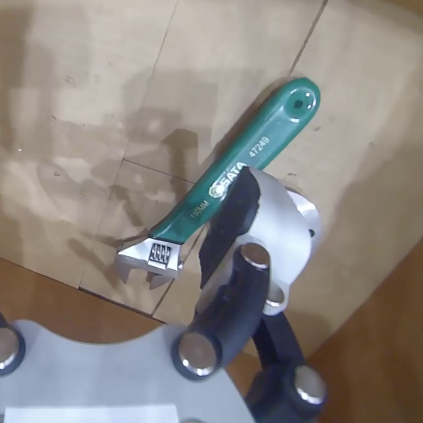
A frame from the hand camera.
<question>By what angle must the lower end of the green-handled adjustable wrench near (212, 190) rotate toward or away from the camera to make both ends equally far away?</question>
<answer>Turn it toward the camera by 21 degrees</answer>
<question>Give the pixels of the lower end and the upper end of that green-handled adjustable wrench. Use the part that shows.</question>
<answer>(126, 284) and (308, 79)</answer>
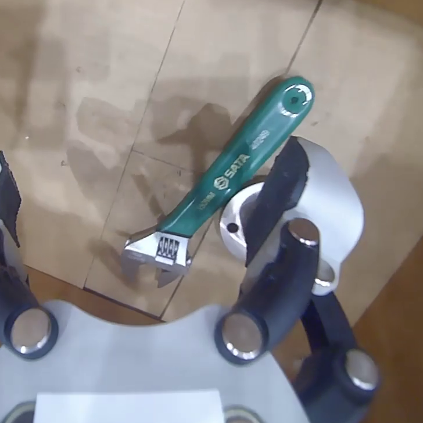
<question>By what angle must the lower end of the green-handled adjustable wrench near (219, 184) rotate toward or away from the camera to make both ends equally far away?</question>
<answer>Turn it toward the camera by 21 degrees</answer>
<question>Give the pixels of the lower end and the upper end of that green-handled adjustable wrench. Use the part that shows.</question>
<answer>(133, 284) and (305, 79)</answer>
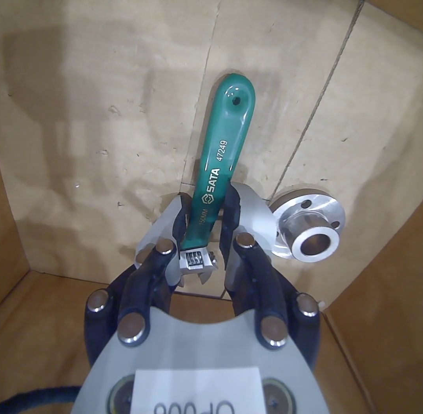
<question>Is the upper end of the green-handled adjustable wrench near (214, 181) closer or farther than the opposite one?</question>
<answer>Closer</answer>
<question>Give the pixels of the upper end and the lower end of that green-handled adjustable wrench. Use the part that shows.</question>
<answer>(243, 75) and (186, 278)</answer>
